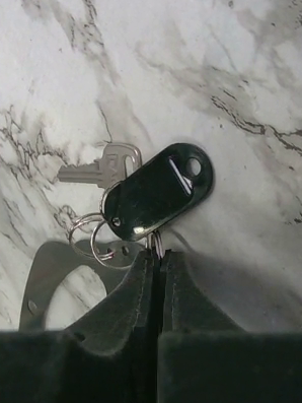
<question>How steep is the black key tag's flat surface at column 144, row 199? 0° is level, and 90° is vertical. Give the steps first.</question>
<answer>Normal (right, down, forward): (-0.59, 0.19, -0.78)
Up: (-0.65, 0.23, -0.72)
Result: 5 degrees</answer>
